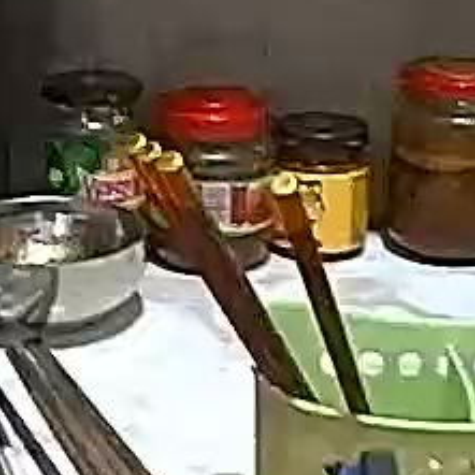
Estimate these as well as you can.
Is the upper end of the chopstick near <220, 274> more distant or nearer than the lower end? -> Nearer.
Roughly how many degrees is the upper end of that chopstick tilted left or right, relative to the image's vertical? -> 31 degrees left.
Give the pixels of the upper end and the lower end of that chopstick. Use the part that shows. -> <142, 144> and <298, 403>
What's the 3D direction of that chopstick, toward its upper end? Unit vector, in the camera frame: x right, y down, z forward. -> [-0.35, -0.62, -0.71]
